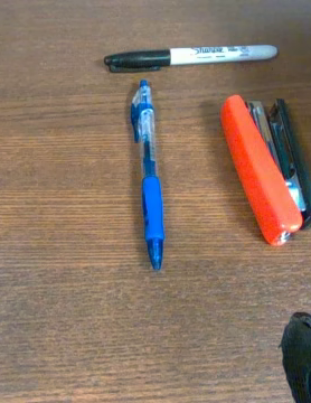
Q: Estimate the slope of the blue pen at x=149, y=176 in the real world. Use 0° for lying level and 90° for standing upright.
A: 2°.
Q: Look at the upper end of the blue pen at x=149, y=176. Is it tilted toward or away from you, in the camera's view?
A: Away.
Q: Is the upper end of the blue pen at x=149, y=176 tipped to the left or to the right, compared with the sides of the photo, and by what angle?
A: 6° left.
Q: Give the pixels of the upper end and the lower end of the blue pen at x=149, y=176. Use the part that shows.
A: x=139, y=80 and x=159, y=270
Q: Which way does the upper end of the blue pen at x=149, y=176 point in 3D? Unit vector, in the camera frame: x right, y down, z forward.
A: [-0.09, -0.85, 0.52]
